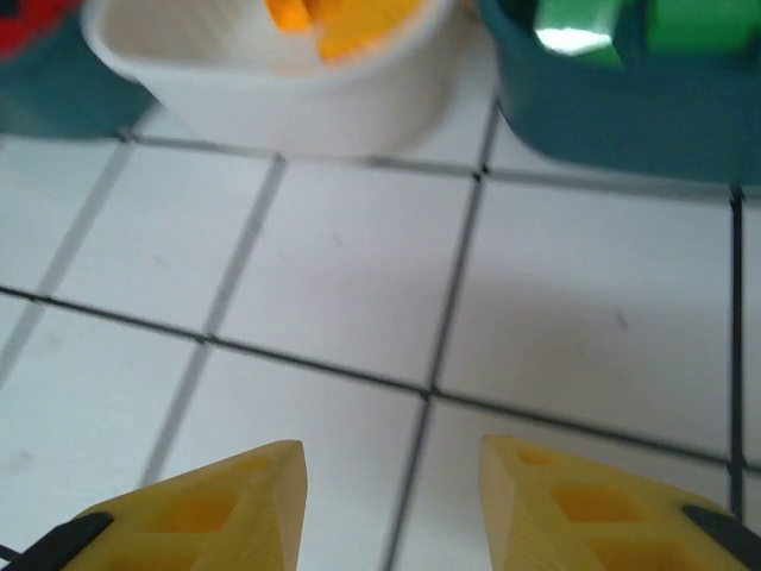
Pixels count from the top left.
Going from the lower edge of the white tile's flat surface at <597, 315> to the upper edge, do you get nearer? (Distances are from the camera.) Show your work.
Normal (right, down, forward): (-0.20, -0.40, -0.89)
Result: no
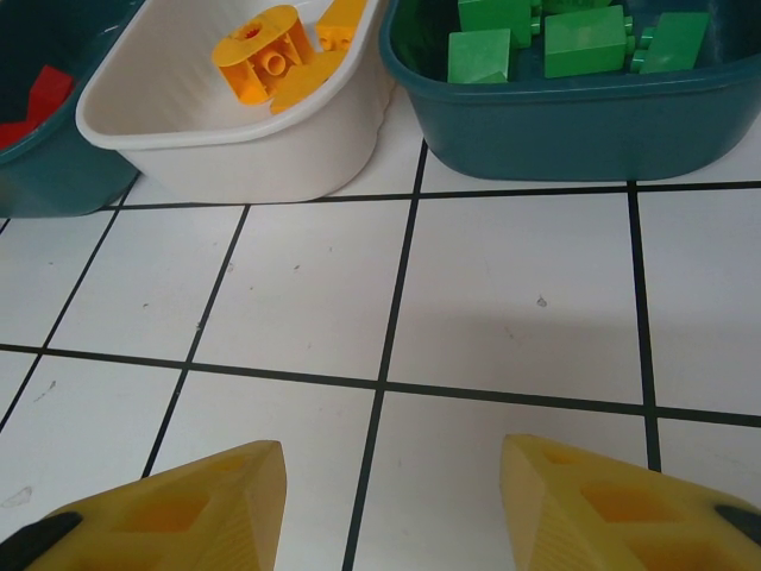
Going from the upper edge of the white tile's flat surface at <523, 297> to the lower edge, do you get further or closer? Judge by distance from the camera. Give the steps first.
Normal (right, down, forward): (-0.27, -0.49, -0.83)
Result: closer
